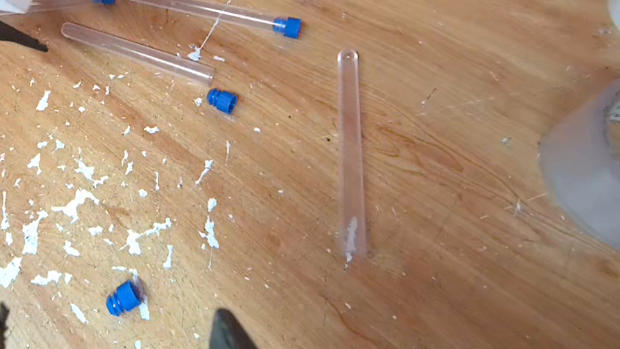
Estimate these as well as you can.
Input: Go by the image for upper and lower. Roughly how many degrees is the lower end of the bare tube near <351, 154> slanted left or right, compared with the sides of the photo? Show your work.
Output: Ends: lower <354, 264>; upper <347, 51>
Result: 2 degrees right.
